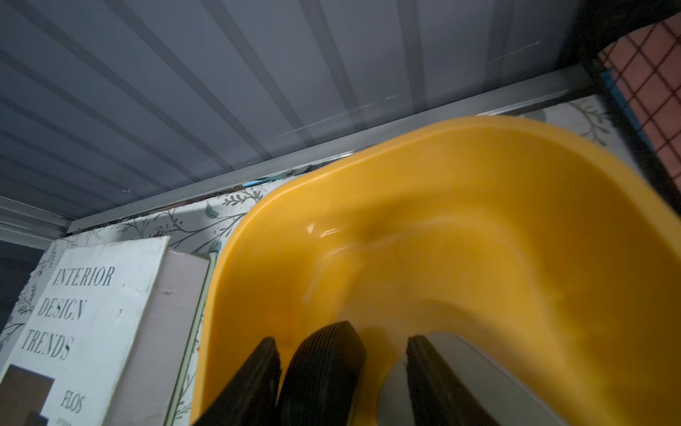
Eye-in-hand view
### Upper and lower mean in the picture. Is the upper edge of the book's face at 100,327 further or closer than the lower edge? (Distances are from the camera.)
Further

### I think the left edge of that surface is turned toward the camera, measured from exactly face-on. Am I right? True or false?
False

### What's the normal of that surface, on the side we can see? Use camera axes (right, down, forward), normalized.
x=-0.39, y=-0.39, z=-0.83

